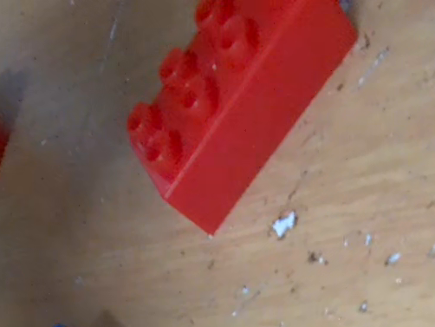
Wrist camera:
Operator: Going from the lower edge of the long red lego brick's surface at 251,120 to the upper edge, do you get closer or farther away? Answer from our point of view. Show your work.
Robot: Normal (right, down, forward): x=0.33, y=0.39, z=-0.86
Result: closer
